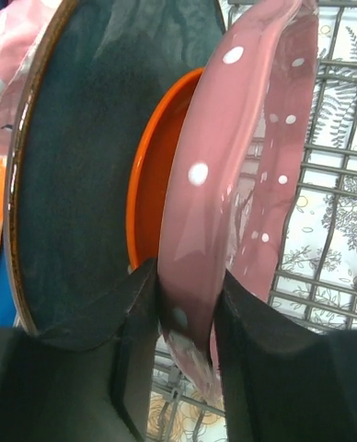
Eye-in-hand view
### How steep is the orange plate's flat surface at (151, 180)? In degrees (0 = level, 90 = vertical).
73 deg

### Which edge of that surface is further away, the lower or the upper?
the lower edge

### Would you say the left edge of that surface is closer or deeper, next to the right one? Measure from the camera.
closer

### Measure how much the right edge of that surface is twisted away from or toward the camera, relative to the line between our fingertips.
away from the camera by 54 deg

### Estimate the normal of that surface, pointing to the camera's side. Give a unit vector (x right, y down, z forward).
[0.79, 0.17, -0.59]

